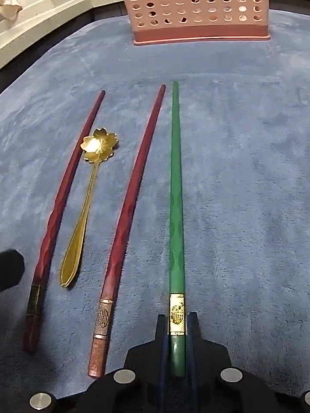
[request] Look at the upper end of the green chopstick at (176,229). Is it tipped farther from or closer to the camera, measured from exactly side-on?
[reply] farther from the camera
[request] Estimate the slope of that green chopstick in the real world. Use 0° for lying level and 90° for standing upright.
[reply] 1 degree
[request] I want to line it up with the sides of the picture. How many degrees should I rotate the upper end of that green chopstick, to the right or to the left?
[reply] turn it 1 degree to the right
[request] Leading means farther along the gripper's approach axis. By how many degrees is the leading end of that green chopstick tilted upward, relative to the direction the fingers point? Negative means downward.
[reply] 49
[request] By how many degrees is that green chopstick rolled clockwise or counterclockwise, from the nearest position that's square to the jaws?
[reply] 1 degree counterclockwise
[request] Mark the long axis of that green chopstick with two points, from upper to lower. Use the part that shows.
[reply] (174,82) and (178,377)
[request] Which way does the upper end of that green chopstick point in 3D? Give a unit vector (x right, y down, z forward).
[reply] [0.03, -0.80, 0.59]
